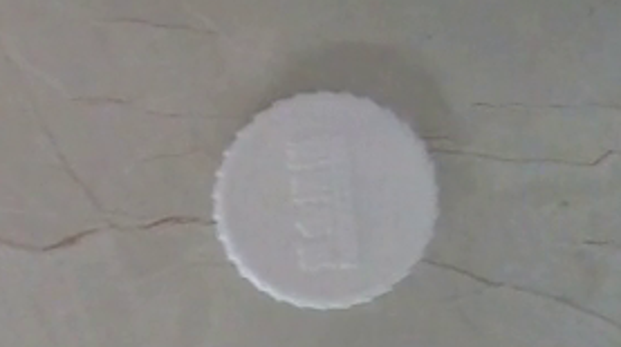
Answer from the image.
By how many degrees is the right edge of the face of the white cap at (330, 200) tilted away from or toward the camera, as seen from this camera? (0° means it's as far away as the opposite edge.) 1° away from the camera
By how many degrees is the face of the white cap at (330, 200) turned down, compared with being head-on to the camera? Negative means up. 3
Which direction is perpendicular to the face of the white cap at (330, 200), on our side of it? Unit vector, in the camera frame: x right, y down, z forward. [0.00, 0.03, -1.00]
